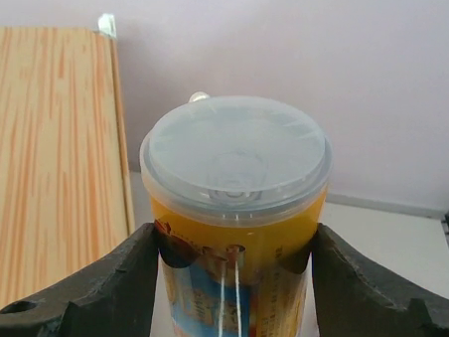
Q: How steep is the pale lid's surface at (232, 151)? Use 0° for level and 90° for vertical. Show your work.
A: Normal (right, down, forward): x=-0.01, y=-0.75, z=-0.66
Up: x=0.10, y=-0.69, z=-0.72
Result: 8°
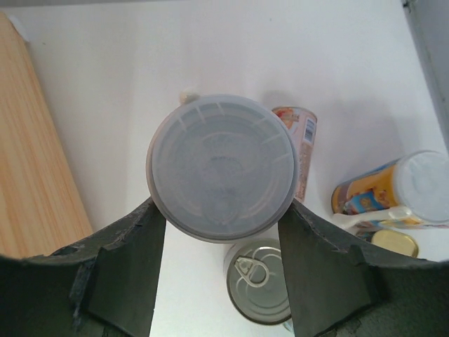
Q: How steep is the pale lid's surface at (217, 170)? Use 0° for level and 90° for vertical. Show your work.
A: Normal (right, down, forward): x=0.02, y=-0.01, z=-1.00
Up: x=0.05, y=-0.24, z=-0.97
Result: 13°
